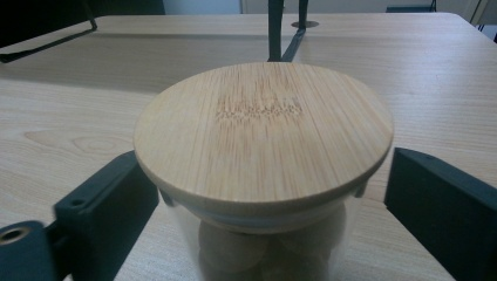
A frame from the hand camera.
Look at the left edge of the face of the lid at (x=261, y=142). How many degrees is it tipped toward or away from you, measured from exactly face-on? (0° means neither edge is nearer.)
Away by 1°
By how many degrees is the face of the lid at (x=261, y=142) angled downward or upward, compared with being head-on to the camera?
Up by 51°
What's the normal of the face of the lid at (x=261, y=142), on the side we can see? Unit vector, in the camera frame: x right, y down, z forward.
x=-0.04, y=-0.78, z=-0.63
